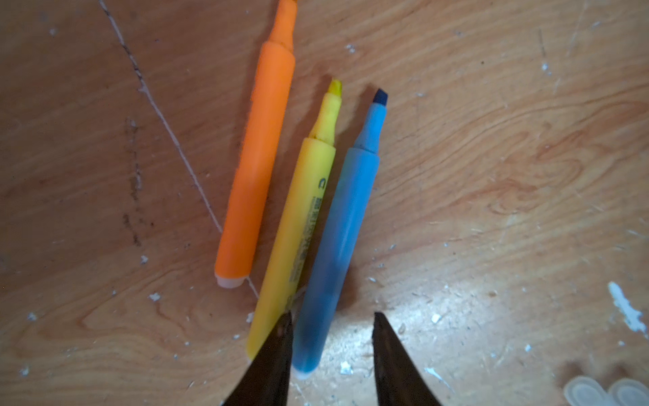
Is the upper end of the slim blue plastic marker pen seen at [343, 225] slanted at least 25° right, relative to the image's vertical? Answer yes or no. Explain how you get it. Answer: Ends: upper [384, 90]; lower [297, 377]
Result: No
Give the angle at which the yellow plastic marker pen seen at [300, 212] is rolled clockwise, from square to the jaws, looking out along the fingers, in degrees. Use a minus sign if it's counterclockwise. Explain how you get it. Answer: Ends: upper [337, 80]; lower [258, 361]
Axis, lower to upper (right, down, forward): [0.29, -0.95, -0.08]
Fingers: [0.01, -0.48, 0.88]
Result: 19
